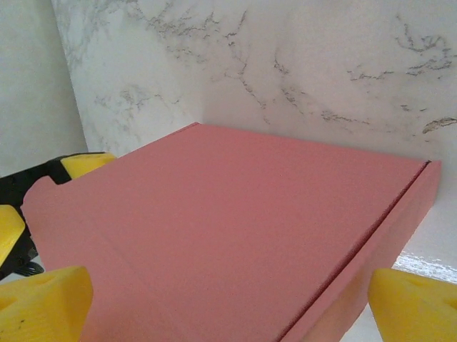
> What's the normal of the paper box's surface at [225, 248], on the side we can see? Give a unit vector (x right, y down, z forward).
(-0.21, -0.86, -0.47)
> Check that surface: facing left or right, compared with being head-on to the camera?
left
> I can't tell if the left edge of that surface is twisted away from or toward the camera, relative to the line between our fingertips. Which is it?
away from the camera
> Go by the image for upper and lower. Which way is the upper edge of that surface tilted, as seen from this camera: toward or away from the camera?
away from the camera
